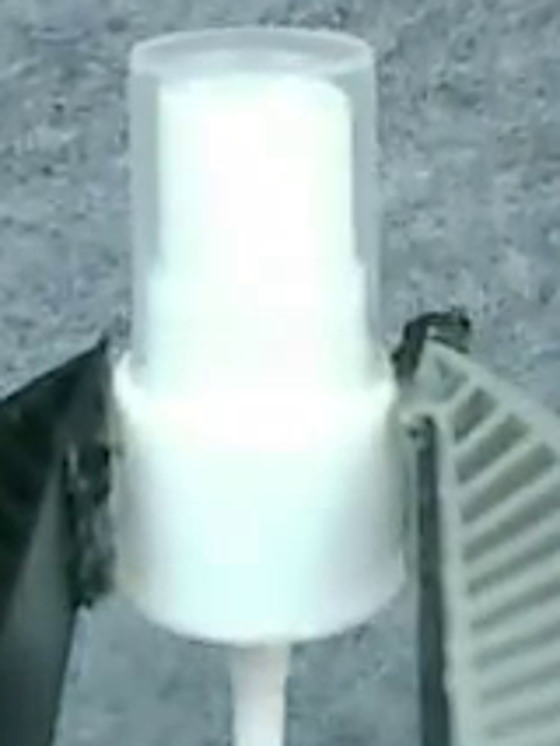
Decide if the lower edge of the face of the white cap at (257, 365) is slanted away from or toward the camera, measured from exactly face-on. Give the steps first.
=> Normal (right, down, forward): x=-0.06, y=0.15, z=-0.99
Result: away from the camera
